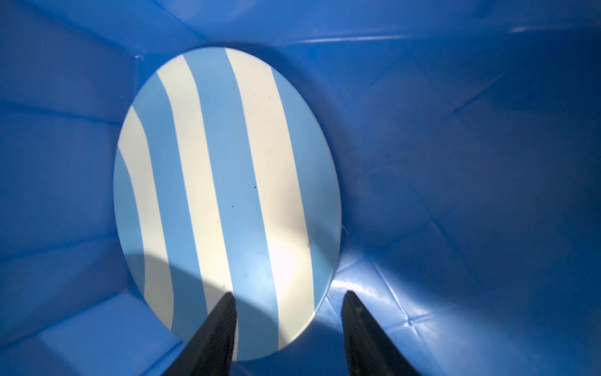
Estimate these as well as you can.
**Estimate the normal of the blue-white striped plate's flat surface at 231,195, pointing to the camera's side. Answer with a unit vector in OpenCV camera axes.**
[-0.34, 0.08, -0.94]

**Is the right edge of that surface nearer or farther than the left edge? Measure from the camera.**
nearer

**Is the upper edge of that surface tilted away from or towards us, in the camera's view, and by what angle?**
7 degrees towards us

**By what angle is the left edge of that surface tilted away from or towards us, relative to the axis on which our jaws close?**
23 degrees away from us

